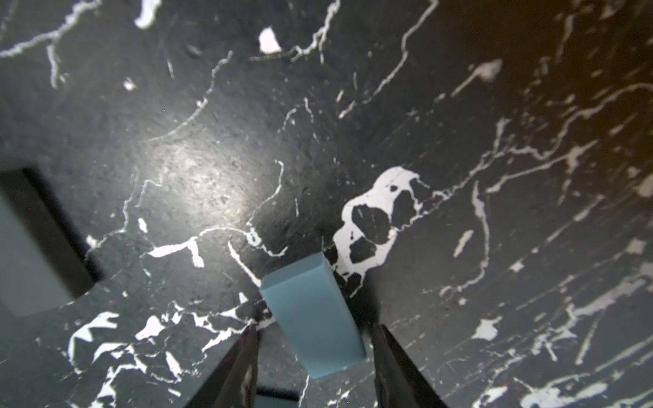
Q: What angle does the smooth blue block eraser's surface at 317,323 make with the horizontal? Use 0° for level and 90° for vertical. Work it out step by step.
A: Normal (right, down, forward): x=0.04, y=0.28, z=-0.96
Up: x=0.06, y=0.31, z=-0.95
Result: 2 degrees
